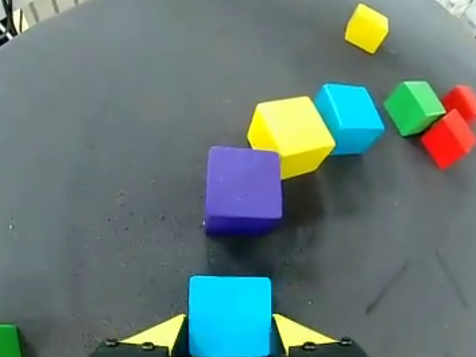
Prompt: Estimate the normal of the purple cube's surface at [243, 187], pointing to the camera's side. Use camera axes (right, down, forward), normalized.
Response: [0.14, -0.40, -0.91]

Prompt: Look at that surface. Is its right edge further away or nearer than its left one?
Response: further away

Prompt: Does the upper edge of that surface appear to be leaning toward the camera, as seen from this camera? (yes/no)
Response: no

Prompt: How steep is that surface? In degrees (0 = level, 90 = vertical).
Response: 1 deg

